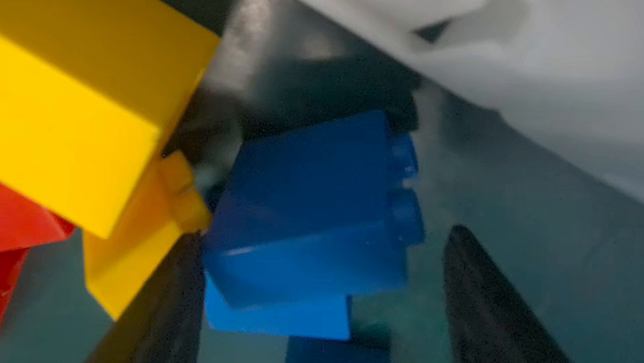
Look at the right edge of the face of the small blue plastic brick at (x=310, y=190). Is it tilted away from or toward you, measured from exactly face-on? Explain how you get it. Normal (right, down, forward): [-0.33, -0.66, -0.67]
Result: toward me
